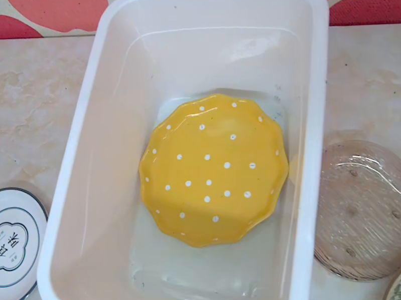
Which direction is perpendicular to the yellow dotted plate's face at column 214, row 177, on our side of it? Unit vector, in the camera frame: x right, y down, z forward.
[-0.20, -0.37, -0.91]
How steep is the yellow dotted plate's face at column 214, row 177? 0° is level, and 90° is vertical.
2°
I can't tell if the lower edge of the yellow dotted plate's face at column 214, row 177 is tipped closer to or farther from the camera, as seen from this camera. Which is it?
Closer
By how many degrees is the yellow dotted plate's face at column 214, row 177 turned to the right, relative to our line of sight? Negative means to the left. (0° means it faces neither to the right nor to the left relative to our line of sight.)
-10
